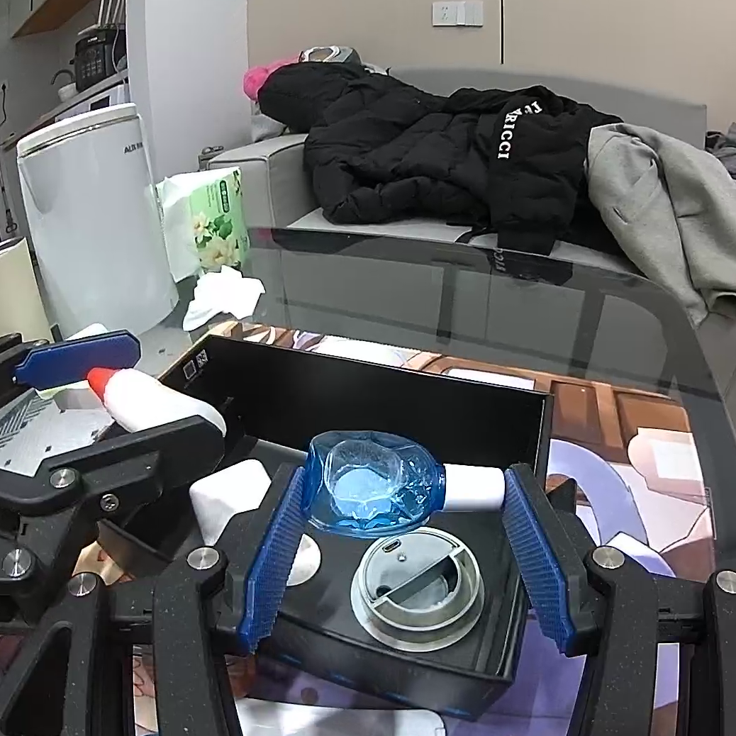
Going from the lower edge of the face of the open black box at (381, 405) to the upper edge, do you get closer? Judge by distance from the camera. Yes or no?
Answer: yes
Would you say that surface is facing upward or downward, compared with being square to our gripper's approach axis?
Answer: down
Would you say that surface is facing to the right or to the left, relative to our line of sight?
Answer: left
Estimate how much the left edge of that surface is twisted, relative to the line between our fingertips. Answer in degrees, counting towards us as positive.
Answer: -18
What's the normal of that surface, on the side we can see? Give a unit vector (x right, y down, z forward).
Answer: x=-0.37, y=0.54, z=-0.76
